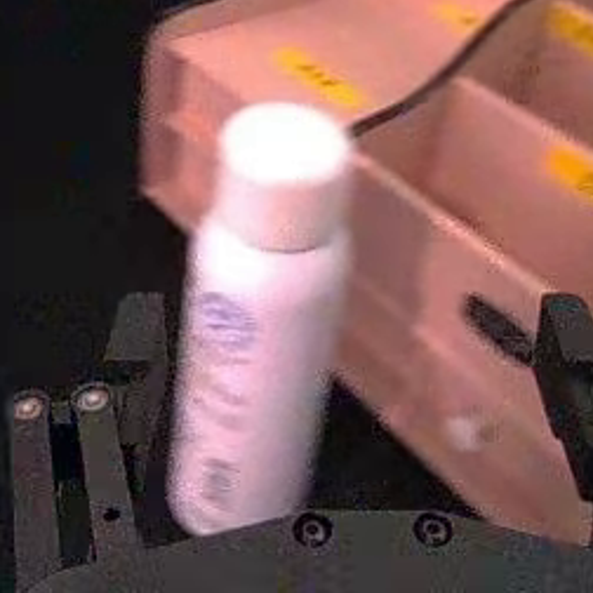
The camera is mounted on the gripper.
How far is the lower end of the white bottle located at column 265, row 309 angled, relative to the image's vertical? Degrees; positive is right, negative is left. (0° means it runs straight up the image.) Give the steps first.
Ends: lower column 233, row 539; upper column 294, row 105
Result: -8
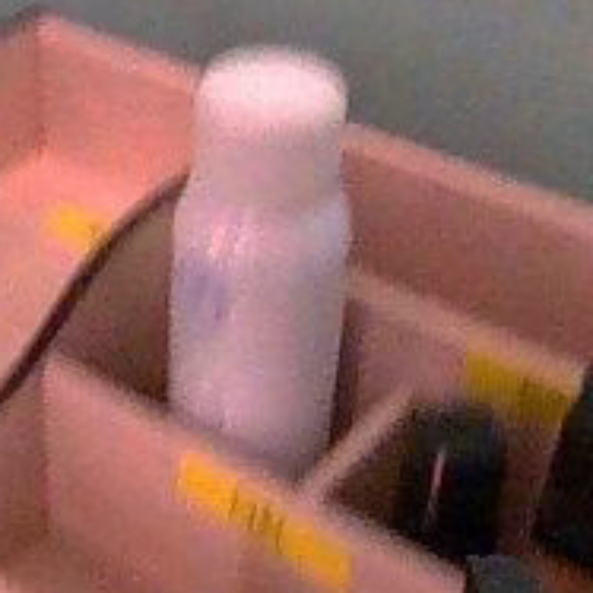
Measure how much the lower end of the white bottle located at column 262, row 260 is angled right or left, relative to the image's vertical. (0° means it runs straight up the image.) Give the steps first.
Ends: lower column 249, row 474; upper column 274, row 48
Result: Left by 3 deg.
